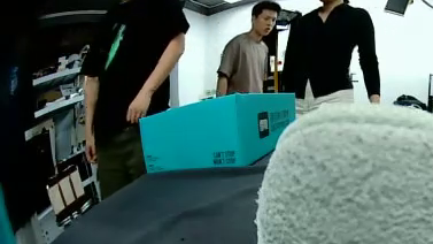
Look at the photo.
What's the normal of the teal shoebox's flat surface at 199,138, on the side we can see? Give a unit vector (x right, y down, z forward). x=-0.57, y=0.12, z=-0.81
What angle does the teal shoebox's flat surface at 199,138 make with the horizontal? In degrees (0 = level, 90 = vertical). 90°
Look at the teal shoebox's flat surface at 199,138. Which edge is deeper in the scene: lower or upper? Lower
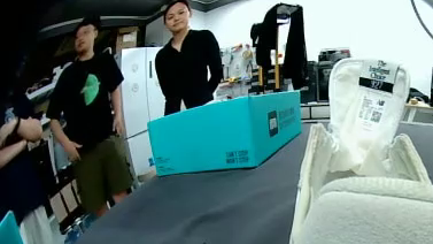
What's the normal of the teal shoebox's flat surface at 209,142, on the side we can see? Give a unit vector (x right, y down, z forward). x=-0.54, y=0.17, z=-0.83
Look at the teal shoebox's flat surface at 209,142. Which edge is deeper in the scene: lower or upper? Lower
